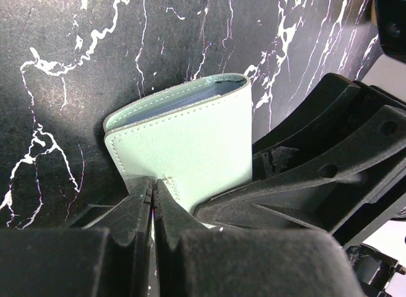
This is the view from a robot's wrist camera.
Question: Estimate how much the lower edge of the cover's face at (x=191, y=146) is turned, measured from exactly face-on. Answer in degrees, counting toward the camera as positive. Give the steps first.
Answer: Normal (right, down, forward): (0.37, 0.58, -0.72)
Result: -38

